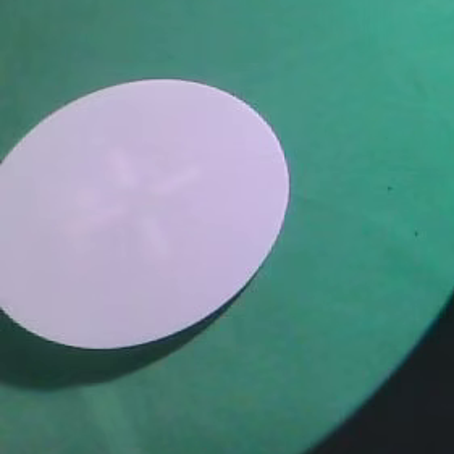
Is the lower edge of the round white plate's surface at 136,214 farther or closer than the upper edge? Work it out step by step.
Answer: Normal (right, down, forward): (-0.26, -0.39, -0.88)
Result: closer
